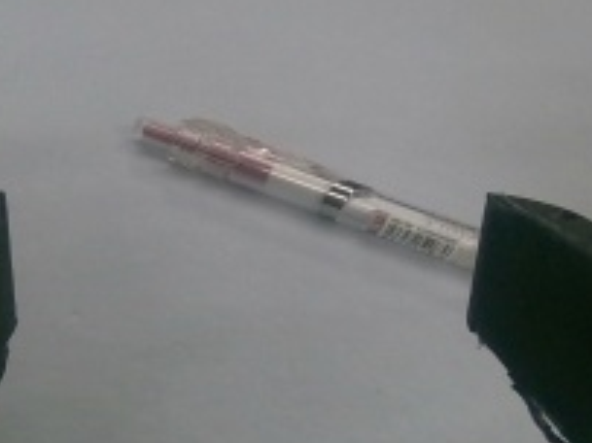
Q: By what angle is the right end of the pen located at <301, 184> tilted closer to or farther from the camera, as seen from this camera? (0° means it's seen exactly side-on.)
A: 4 degrees farther.
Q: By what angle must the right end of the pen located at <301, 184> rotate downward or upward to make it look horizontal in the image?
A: Turn it 22 degrees up.
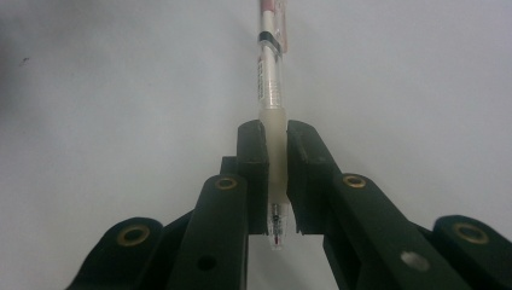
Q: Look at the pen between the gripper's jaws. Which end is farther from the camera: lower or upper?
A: Upper.
